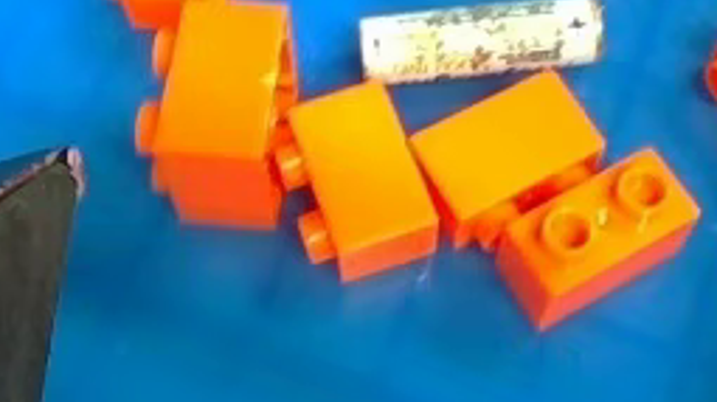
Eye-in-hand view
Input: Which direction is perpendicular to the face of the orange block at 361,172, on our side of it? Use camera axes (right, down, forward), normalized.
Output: [-0.03, -0.38, -0.93]
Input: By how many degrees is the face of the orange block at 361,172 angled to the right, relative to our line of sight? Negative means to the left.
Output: -2
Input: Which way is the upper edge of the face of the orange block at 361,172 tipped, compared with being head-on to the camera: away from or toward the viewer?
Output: Away.
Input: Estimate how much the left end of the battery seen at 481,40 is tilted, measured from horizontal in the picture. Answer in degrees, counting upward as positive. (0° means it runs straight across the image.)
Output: -7
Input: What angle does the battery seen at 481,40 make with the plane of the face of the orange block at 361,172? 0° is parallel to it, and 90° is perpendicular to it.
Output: 3 degrees.
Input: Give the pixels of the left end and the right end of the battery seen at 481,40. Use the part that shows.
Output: 362,54 and 602,27
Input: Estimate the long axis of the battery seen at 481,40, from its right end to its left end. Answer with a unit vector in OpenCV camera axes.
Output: [-0.99, 0.11, 0.05]
